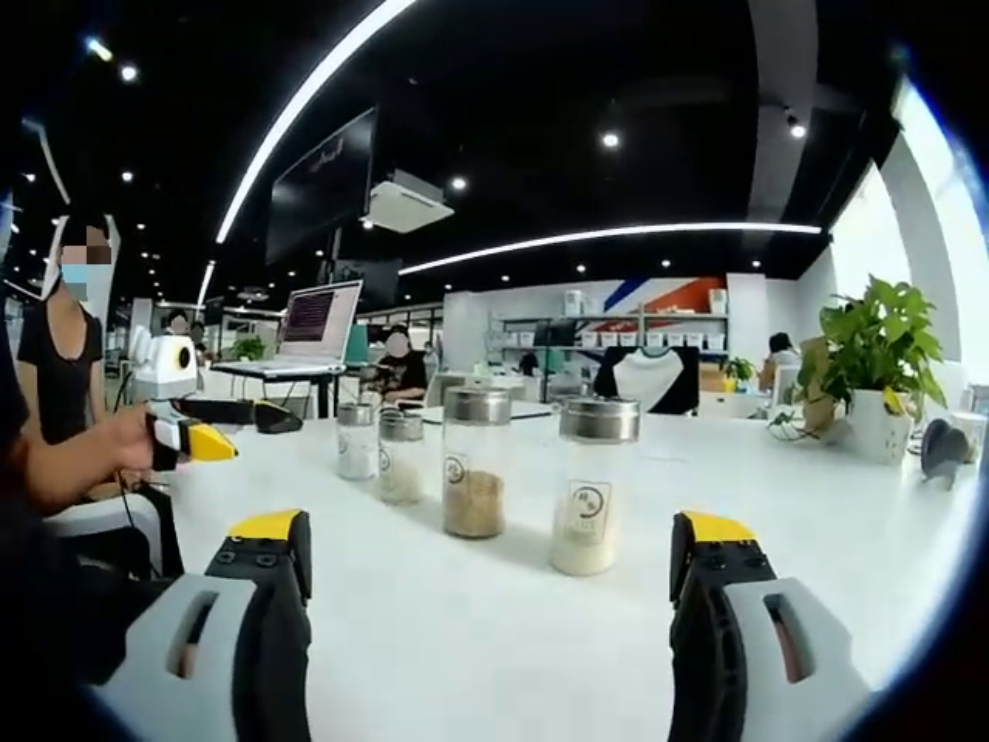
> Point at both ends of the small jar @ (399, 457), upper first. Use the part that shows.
(399, 410) and (400, 503)
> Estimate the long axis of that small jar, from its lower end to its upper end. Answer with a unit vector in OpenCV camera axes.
[0.04, -1.00, 0.01]
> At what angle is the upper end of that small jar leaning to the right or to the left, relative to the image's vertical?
0°
